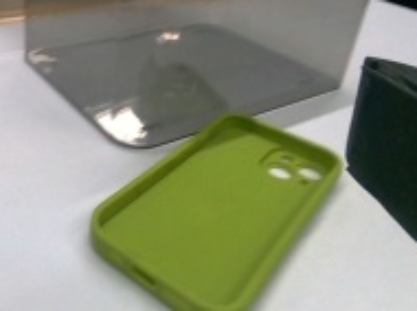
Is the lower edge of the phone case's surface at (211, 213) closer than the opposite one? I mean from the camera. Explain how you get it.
Normal (right, down, forward): (0.19, -0.81, -0.56)
Result: Yes
